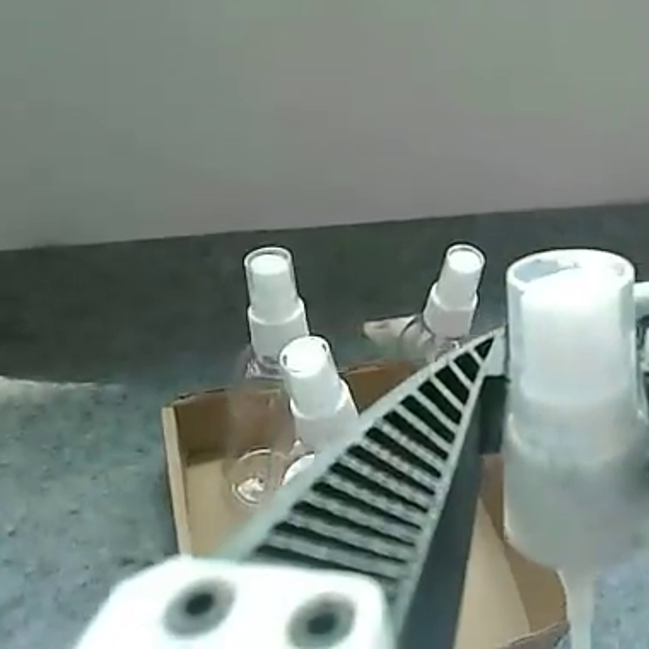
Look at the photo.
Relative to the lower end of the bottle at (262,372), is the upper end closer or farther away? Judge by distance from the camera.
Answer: Closer
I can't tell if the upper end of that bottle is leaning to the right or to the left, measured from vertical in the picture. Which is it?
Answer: Right
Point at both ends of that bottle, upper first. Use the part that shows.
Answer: (282,248) and (241,506)
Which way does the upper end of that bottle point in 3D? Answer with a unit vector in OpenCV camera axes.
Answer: x=0.13, y=-0.72, z=-0.68
